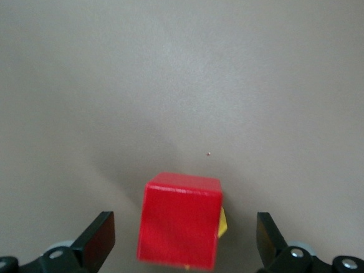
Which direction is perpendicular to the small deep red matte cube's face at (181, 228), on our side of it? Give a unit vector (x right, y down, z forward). x=-0.10, y=0.00, z=-1.00
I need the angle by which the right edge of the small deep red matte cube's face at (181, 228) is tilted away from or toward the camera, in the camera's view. 6° toward
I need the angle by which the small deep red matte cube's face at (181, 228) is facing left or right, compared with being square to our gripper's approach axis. 1° left
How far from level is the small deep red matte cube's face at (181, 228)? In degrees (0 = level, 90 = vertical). 2°
